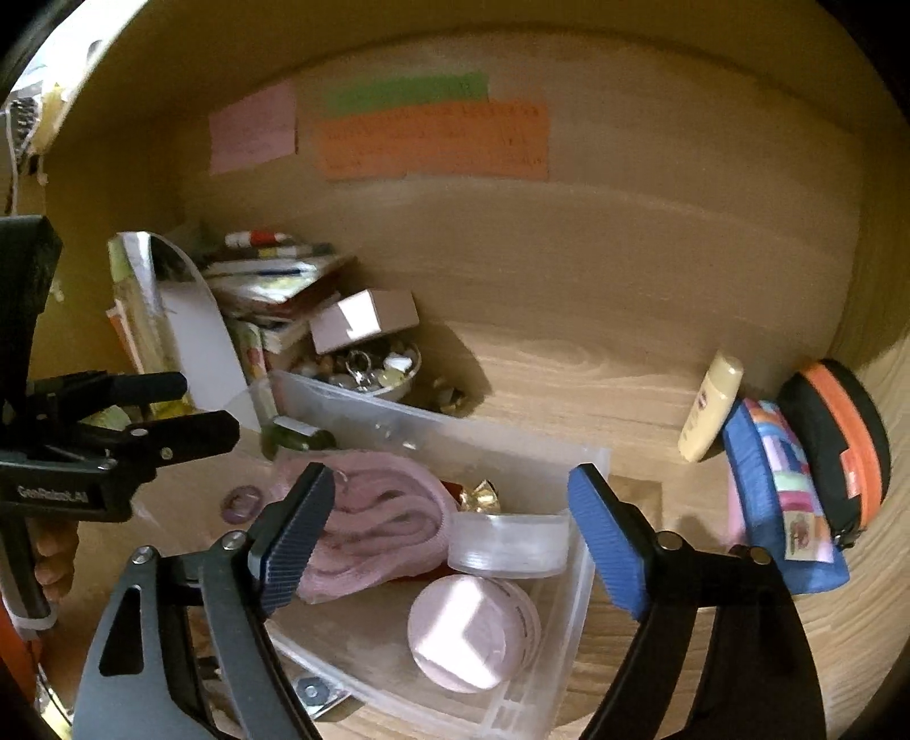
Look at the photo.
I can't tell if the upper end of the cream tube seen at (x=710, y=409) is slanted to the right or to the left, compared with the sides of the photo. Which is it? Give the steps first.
Ends: upper (x=731, y=356); lower (x=685, y=460)
Result: to the right
